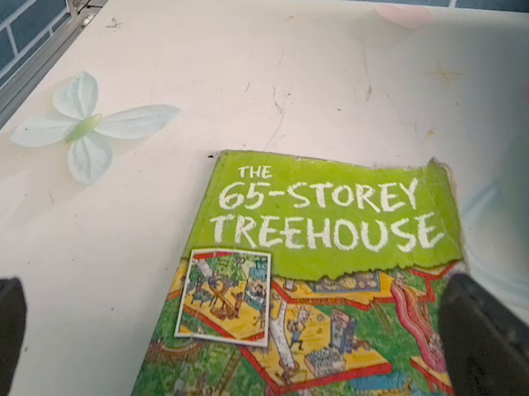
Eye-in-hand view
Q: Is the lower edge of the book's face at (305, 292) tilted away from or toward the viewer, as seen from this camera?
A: toward the viewer
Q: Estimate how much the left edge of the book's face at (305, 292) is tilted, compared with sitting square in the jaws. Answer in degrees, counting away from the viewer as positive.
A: 2
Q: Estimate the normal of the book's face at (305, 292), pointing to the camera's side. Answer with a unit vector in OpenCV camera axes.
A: (0.02, -0.64, -0.77)
